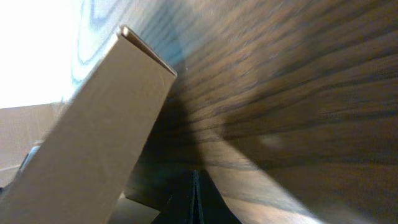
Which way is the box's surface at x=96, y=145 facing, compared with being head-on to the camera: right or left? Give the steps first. Normal (right, down, forward): [0.65, -0.06, -0.76]
Result: Right.
